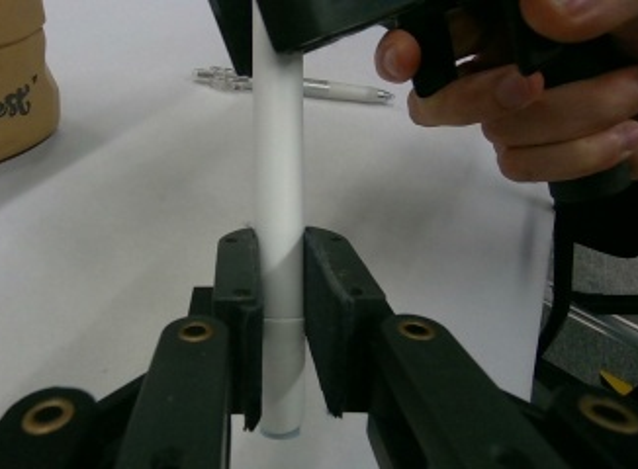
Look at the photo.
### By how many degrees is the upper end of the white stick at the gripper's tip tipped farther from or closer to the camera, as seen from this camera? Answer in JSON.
{"direction": "closer", "degrees": 4}

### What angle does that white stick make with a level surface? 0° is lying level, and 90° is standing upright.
45 degrees

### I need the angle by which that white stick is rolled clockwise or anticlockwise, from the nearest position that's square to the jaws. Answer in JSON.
{"direction": "anticlockwise", "degrees": 2}

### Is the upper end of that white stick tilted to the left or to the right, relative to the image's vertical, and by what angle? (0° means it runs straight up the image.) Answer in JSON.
{"direction": "left", "degrees": 1}

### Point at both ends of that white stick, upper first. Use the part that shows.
(274, 1) and (285, 436)

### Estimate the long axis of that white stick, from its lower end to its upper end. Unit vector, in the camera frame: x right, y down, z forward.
(-0.02, -1.00, -0.09)

